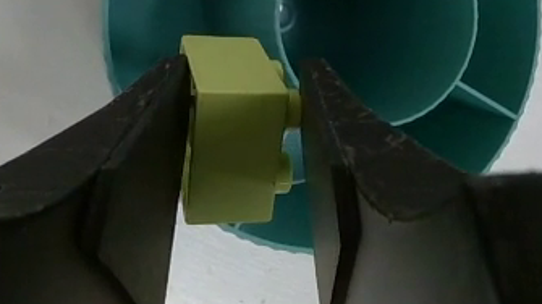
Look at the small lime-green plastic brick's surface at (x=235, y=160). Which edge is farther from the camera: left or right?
Right
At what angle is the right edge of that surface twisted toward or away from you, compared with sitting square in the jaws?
11 deg away
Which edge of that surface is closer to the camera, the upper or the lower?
Upper
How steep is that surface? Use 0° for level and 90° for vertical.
19 deg
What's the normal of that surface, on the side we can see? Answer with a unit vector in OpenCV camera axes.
x=0.20, y=0.51, z=-0.84
